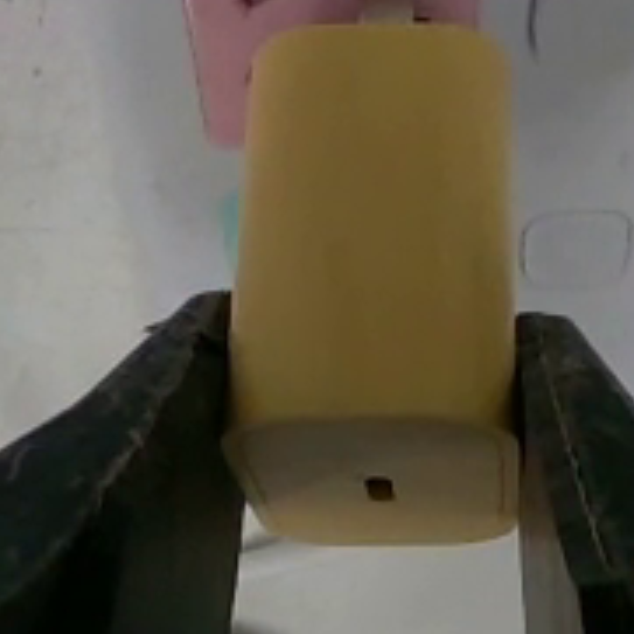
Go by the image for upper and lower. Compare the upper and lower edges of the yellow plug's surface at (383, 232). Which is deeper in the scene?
upper
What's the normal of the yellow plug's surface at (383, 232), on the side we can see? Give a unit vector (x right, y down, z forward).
(-0.03, -0.42, -0.91)
